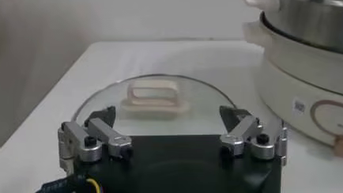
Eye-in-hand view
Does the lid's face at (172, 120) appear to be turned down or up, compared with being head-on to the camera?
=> Up
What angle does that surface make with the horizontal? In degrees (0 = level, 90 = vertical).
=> 1°
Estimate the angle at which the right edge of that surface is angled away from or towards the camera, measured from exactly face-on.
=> 2° towards the camera
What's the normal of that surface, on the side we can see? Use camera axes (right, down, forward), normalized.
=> [-0.03, -0.81, -0.58]
